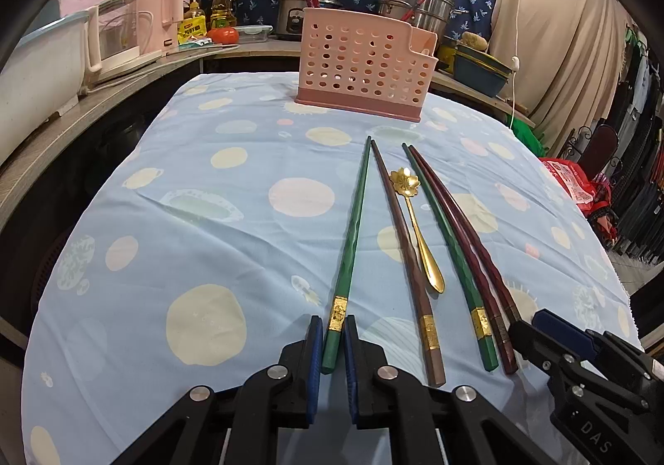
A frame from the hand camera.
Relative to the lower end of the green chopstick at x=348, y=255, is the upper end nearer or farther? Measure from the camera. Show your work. Ends: upper x=369, y=136; lower x=325, y=374
Axis, lower to upper (right, down, forward): x=0.18, y=-0.70, z=0.69
Result: Farther
